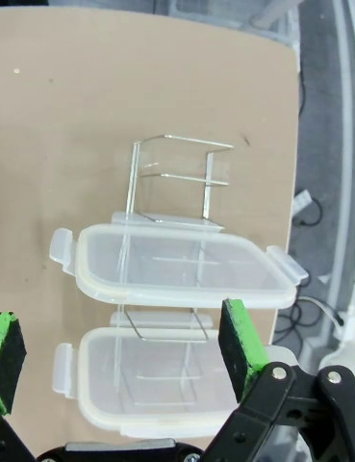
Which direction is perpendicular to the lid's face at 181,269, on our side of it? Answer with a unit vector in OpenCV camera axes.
(0.17, -0.93, -0.31)
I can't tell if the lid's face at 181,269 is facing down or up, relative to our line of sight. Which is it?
Up.
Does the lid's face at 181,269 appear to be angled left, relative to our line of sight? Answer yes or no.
No.
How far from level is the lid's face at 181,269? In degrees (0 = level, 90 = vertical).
78°.
